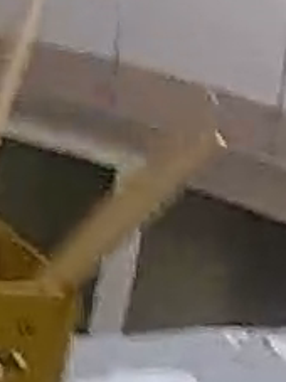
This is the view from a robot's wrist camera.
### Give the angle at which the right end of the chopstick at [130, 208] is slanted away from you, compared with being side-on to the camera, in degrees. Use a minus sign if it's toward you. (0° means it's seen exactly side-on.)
-20

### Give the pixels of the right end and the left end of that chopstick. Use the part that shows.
[215, 128] and [44, 287]

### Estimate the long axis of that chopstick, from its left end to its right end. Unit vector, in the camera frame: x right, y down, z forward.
[0.70, -0.64, -0.31]

